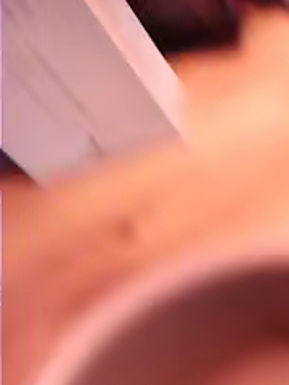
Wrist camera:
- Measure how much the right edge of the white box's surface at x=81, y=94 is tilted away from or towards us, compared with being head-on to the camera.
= away by 5°
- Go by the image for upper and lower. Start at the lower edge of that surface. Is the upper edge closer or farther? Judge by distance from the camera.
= closer
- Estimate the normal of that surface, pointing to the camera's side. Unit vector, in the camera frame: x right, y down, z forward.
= x=0.11, y=0.77, z=-0.63
